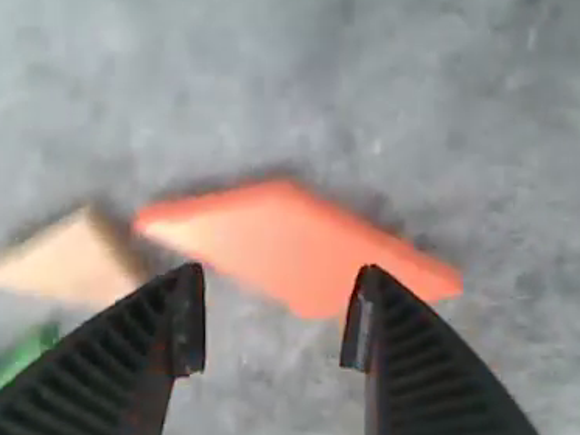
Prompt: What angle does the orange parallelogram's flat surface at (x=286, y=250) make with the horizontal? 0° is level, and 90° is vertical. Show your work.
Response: Normal (right, down, forward): [0.00, 0.59, -0.80]
Up: [0.00, 0.55, -0.84]
Result: 3 degrees

